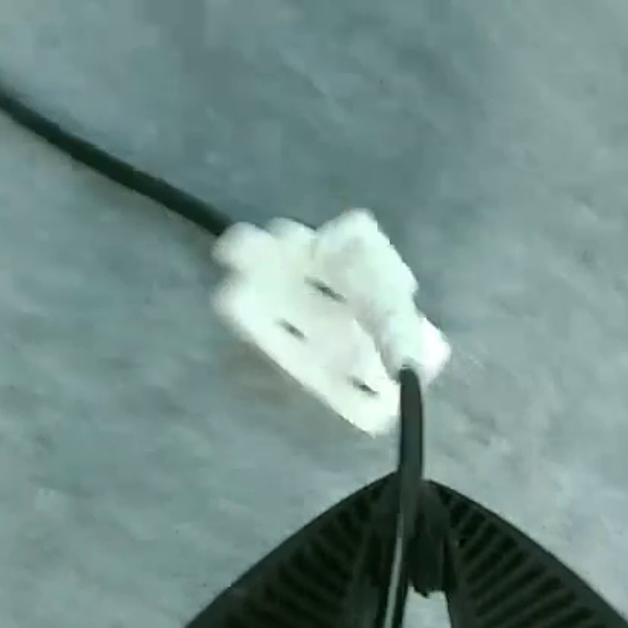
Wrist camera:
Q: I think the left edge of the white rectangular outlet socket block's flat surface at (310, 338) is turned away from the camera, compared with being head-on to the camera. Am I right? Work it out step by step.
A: Normal (right, down, forward): (-0.17, 0.00, -0.99)
Result: yes
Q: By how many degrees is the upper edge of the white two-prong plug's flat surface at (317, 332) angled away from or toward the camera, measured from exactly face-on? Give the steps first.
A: Normal (right, down, forward): (-0.17, 0.01, -0.99)
Result: toward by 2°
